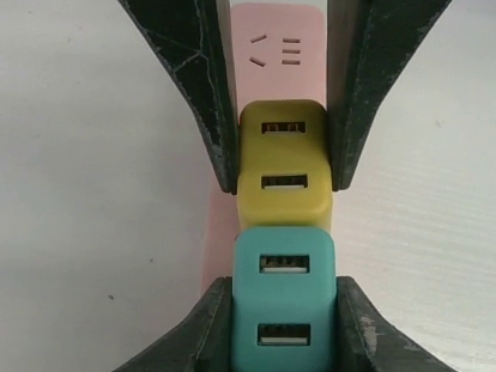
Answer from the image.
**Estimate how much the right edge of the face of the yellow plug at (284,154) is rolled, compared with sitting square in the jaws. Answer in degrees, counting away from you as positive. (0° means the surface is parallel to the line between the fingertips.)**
-1

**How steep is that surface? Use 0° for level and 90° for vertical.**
4 degrees.

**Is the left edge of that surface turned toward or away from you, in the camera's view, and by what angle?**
Away by 2 degrees.

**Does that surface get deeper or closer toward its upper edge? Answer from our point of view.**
Deeper.

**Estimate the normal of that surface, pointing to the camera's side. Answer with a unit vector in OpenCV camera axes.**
[-0.09, -0.48, -0.87]

